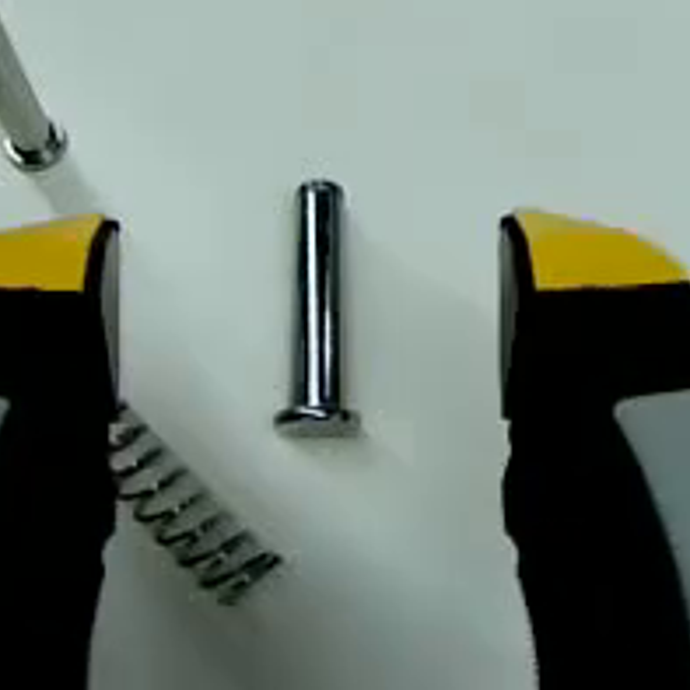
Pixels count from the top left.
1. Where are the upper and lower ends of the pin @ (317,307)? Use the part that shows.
(320,180) and (314,432)
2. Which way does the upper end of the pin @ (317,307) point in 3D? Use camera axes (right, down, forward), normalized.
(0.00, -0.94, 0.33)
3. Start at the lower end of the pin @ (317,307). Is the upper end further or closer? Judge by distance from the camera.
Further
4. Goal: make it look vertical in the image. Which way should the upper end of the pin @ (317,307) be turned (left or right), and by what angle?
Turn it 1° left
